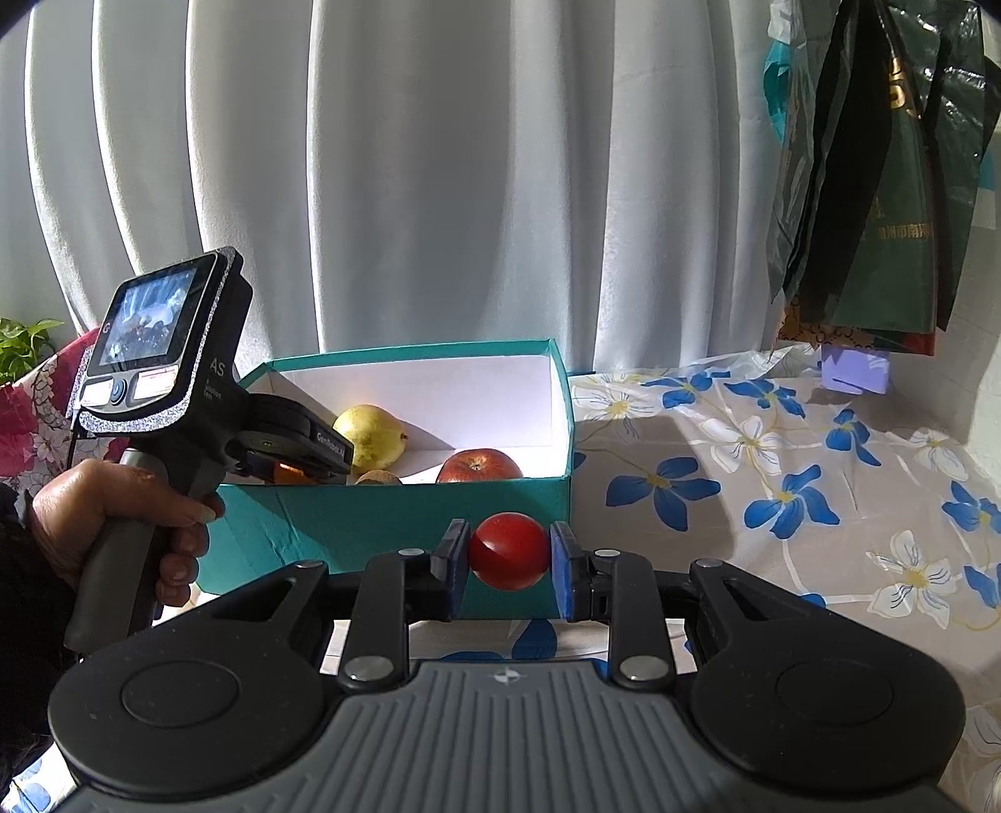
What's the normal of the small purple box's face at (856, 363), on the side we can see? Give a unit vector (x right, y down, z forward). [-0.92, 0.30, -0.23]
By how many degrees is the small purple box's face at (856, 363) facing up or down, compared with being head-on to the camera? 16° down
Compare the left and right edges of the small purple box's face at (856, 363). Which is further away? left
